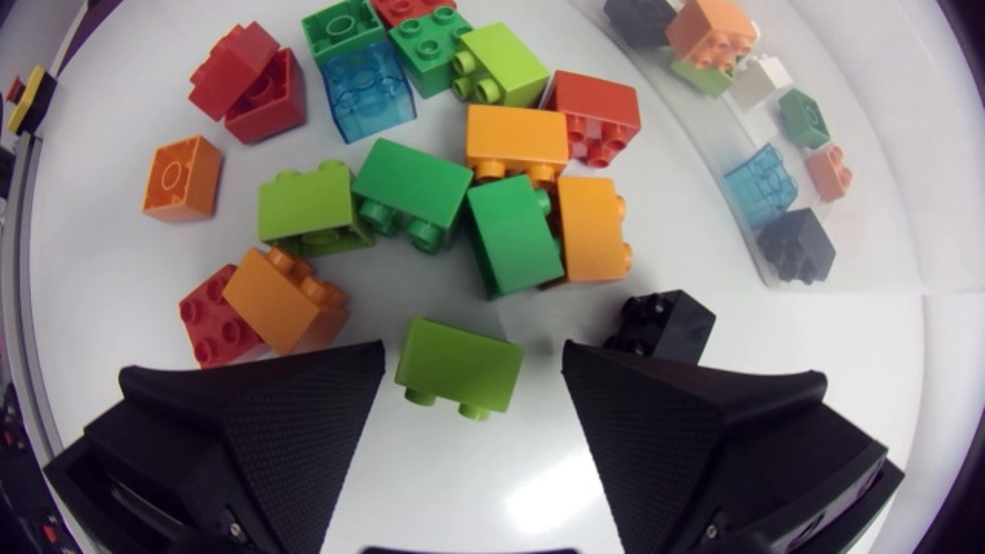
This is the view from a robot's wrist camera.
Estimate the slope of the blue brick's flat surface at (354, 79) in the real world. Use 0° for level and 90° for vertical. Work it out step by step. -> Normal (right, down, forward): x=0.13, y=-0.04, z=-0.99
Up: x=0.11, y=-0.12, z=-0.99
Result: 5 degrees
